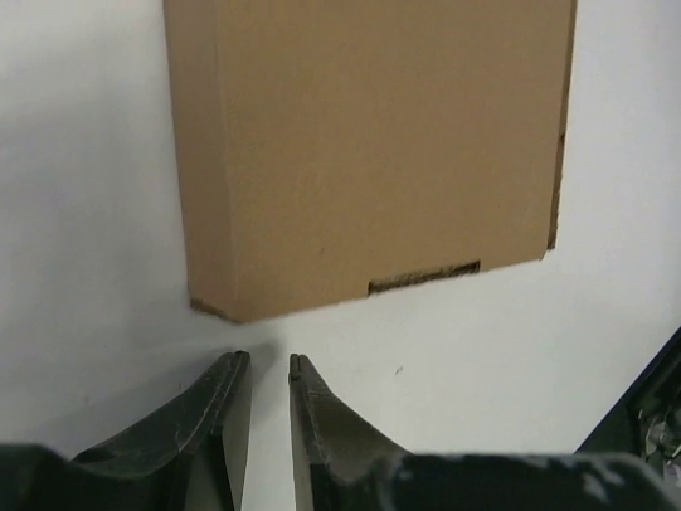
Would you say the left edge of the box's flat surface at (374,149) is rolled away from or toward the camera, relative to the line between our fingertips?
Toward

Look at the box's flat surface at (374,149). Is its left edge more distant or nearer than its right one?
Nearer

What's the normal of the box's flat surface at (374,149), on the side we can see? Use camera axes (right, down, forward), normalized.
[0.64, 0.11, -0.76]

